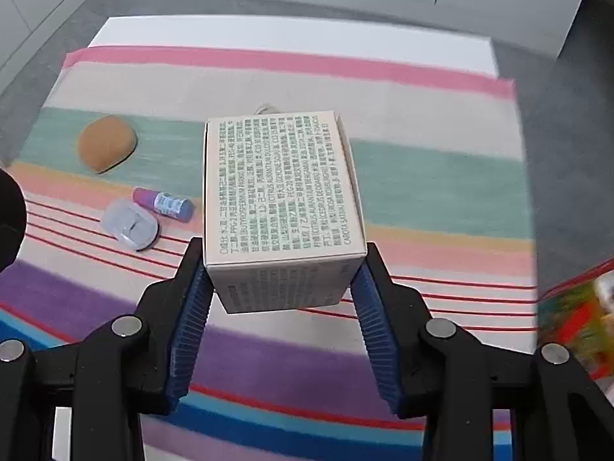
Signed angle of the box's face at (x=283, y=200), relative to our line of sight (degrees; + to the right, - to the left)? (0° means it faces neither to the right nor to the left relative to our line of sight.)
1
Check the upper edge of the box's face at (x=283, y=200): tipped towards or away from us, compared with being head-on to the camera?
Away from us.
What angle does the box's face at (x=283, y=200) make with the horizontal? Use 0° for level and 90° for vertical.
6 deg.
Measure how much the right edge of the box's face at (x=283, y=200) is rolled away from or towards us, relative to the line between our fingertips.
0 deg.
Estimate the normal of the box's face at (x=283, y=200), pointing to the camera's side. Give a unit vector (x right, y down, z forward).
(0.06, -0.41, -0.91)
